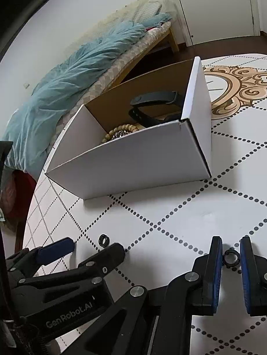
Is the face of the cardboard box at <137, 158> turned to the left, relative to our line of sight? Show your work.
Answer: Normal (right, down, forward): [-0.17, 0.86, -0.49]
Result: Yep.
